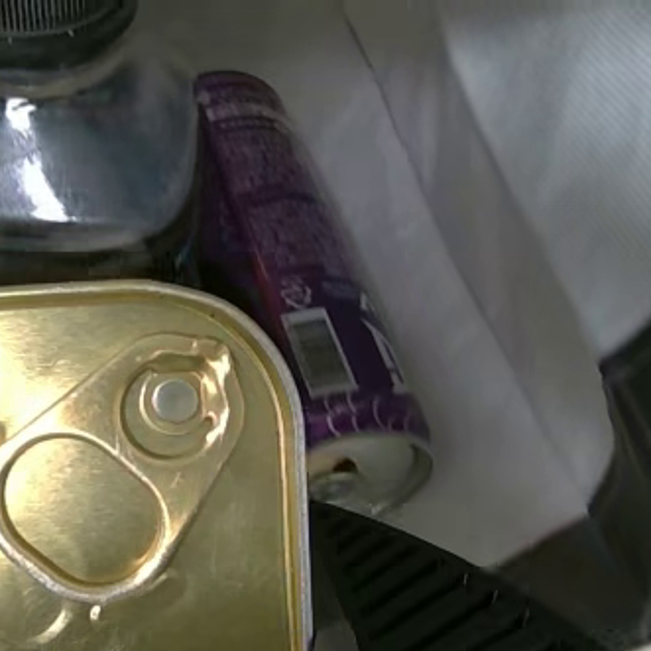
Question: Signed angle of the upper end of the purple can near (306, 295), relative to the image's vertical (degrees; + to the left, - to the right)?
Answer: 24

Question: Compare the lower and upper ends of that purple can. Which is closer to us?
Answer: The lower end

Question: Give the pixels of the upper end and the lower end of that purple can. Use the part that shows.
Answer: (208, 72) and (397, 505)

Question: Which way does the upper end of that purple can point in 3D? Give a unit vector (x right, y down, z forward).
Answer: (-0.34, -0.75, 0.56)

